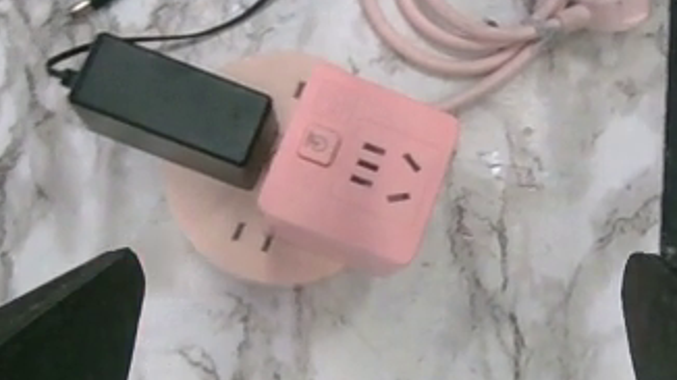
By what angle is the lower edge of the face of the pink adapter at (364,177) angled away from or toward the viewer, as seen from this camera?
Toward the viewer by 10 deg.
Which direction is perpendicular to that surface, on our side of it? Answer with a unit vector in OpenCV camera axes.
x=0.07, y=-0.16, z=-0.98
